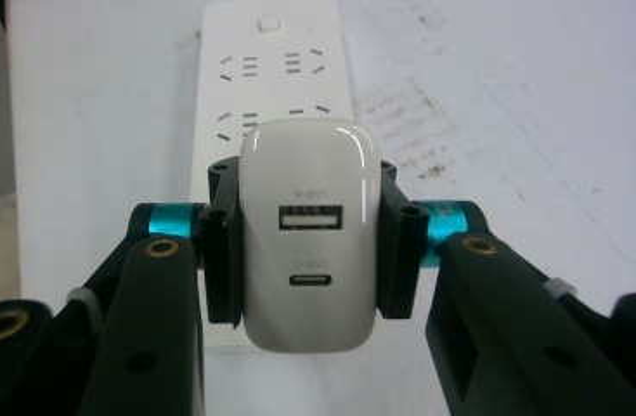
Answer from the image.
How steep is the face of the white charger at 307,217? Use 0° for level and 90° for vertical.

25 deg.

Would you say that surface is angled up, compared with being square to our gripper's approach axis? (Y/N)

Y

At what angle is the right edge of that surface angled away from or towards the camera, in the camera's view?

4 deg away.

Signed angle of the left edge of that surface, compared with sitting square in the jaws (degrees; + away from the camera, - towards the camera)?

2

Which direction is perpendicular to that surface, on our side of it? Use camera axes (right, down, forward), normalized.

[0.10, 0.02, -0.99]

